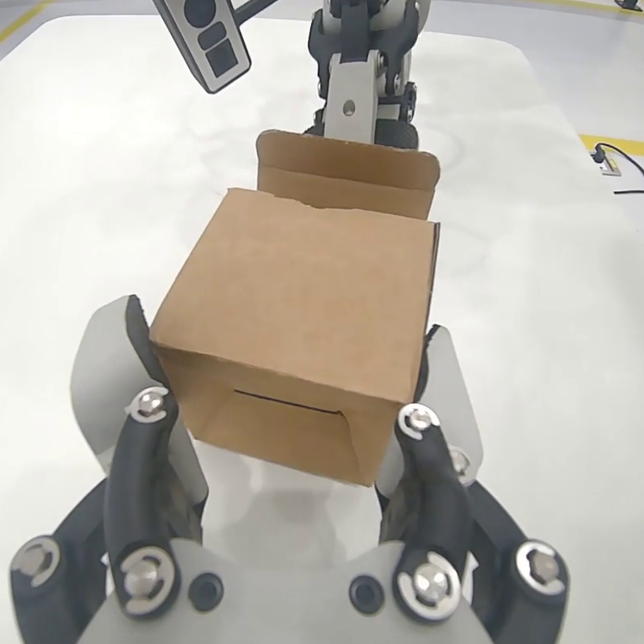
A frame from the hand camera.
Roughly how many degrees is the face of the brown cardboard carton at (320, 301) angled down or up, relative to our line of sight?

up by 36 degrees

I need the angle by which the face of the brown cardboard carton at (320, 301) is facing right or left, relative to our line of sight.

right by 1 degree

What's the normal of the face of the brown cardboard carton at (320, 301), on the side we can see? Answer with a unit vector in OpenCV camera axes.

(0.02, -0.54, -0.84)

